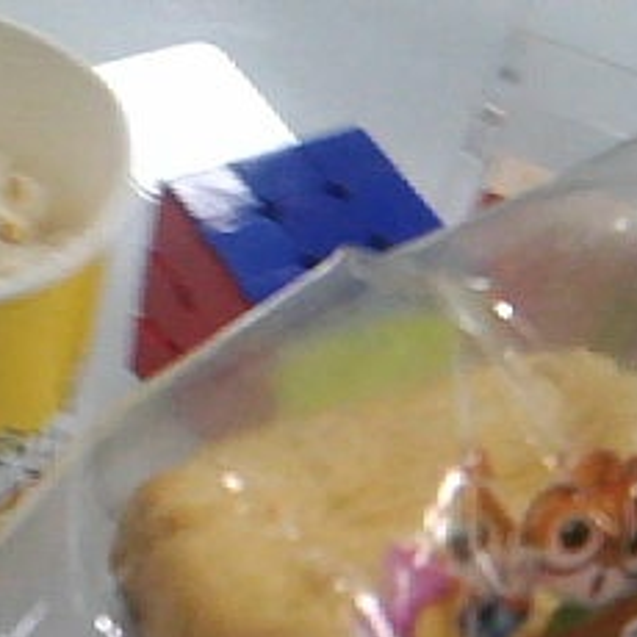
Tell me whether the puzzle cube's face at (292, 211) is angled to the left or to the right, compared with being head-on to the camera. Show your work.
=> Normal (right, down, forward): x=0.18, y=-0.72, z=-0.68
Result: Right.
